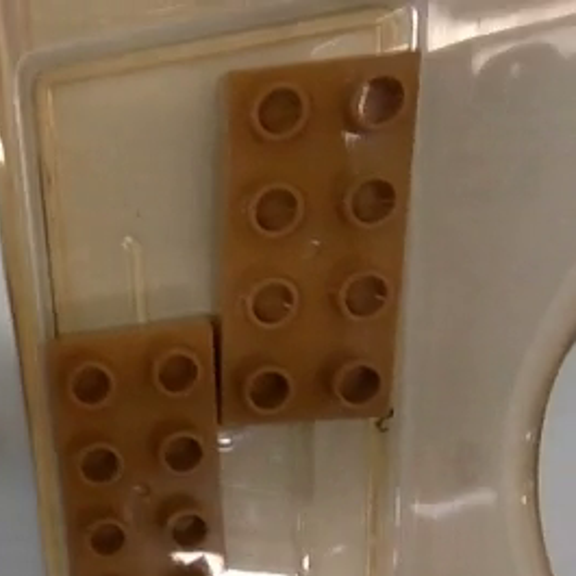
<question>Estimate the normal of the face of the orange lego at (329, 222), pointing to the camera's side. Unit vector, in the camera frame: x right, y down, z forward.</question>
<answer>(0.22, 0.11, -0.97)</answer>
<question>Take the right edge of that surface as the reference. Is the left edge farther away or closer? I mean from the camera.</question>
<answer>closer</answer>
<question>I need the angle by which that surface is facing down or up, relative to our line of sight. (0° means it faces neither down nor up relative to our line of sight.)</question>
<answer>down by 3 degrees</answer>
